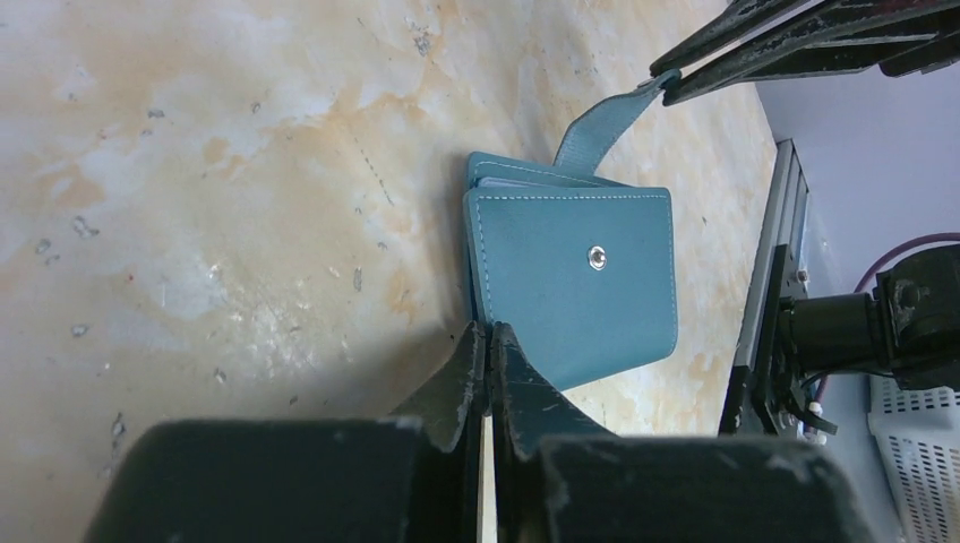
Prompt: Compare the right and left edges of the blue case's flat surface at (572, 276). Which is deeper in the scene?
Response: right

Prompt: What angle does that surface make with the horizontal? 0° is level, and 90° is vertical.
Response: 13 deg

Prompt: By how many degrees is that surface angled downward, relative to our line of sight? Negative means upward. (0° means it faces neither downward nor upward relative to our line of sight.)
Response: -2

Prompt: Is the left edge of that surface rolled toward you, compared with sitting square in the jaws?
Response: yep

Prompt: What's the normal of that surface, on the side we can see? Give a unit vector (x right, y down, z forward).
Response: (0.56, -0.04, -0.82)

